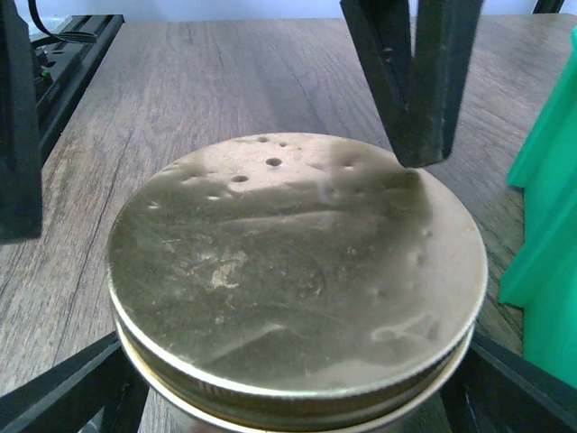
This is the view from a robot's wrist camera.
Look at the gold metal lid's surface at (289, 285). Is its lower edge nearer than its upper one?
Yes.
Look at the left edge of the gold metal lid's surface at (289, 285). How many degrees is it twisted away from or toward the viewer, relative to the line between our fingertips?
Toward the viewer by 1 deg.
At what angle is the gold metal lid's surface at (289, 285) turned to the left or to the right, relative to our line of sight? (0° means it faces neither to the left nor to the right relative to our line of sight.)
To the right by 2 deg.
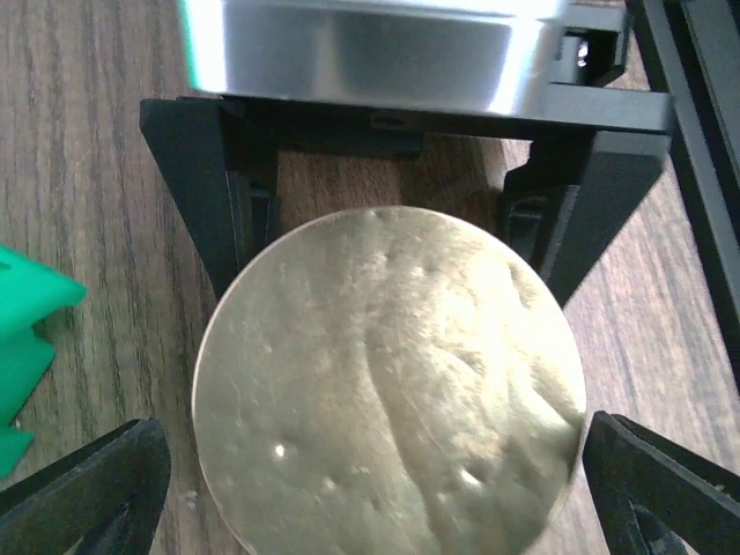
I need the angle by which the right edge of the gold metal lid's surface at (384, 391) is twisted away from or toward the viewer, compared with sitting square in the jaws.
Away from the viewer by 3 deg.
